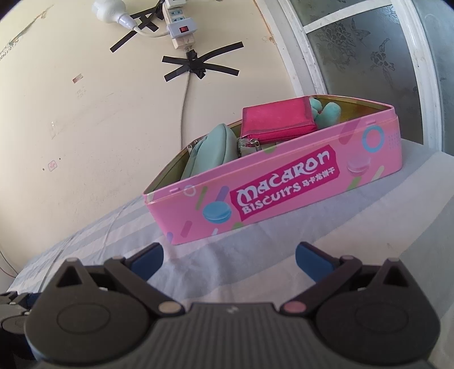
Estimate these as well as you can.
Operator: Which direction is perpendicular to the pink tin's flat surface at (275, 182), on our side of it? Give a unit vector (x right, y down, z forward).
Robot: [-0.06, 0.43, -0.90]
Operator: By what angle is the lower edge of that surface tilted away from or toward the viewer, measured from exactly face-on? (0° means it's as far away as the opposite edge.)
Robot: Away by 26°.
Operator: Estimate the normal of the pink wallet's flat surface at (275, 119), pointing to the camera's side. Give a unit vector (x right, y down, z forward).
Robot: [-0.40, -0.46, -0.79]
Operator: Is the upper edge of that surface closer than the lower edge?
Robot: No.
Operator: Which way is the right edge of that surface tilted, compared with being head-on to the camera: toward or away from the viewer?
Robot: Toward.
